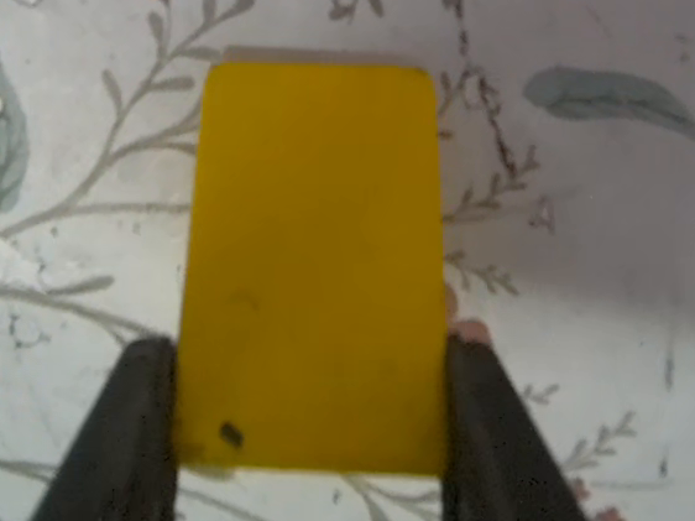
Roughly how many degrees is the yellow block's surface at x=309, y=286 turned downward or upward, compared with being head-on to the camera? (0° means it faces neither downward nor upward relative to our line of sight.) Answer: 6 deg upward
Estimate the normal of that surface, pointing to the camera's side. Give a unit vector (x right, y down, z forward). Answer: x=0.01, y=-0.14, z=-0.99
